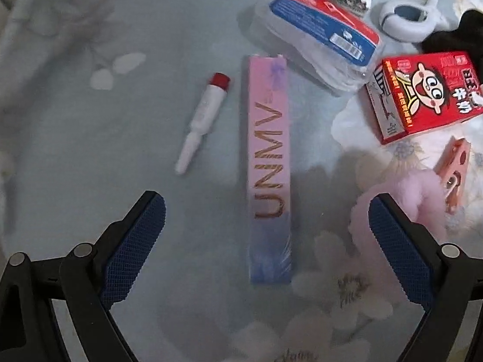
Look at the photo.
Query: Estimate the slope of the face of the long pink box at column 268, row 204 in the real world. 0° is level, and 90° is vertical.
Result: 1°.
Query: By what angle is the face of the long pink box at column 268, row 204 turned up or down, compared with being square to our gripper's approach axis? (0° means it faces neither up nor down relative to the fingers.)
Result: 32° up.
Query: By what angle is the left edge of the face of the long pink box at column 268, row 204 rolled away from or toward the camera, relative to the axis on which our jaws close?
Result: 3° toward.
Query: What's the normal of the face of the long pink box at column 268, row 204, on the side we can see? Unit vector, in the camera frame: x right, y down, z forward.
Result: x=-0.04, y=-0.10, z=-0.99
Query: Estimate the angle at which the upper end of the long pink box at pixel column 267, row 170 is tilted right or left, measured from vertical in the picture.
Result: 1° left.
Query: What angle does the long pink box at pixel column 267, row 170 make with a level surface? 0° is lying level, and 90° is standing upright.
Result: 1°.
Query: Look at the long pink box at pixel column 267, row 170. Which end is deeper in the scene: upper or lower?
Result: Upper.
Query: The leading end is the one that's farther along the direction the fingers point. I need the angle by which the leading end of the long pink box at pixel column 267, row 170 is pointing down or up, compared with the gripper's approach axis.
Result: 59° up.
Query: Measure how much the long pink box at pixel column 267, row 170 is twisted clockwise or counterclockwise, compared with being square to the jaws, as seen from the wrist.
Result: 2° counterclockwise.
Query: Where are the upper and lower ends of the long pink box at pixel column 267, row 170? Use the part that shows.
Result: column 265, row 56 and column 270, row 284
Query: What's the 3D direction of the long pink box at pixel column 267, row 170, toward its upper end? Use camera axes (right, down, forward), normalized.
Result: x=-0.01, y=-1.00, z=0.08
